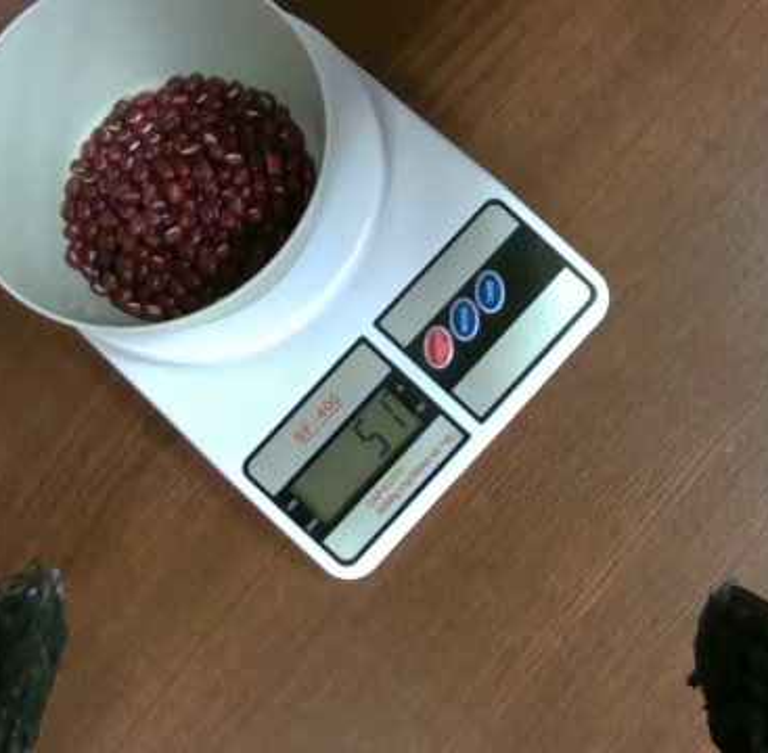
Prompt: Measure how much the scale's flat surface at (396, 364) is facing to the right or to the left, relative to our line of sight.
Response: right by 1 degree

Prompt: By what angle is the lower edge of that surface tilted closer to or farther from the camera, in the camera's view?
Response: closer by 5 degrees

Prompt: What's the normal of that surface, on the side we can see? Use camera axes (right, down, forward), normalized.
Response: x=-0.01, y=-0.07, z=-1.00

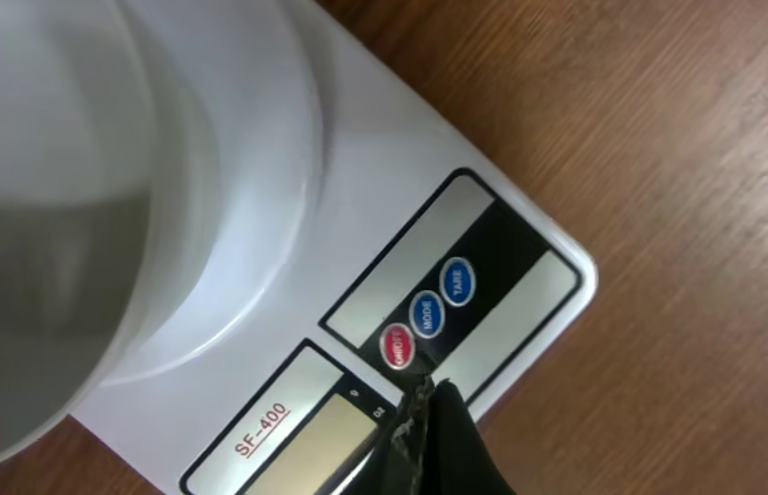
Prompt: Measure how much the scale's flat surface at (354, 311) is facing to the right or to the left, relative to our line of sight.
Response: left by 8 degrees

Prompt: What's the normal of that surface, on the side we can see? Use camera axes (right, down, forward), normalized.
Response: x=-0.07, y=0.13, z=-0.99

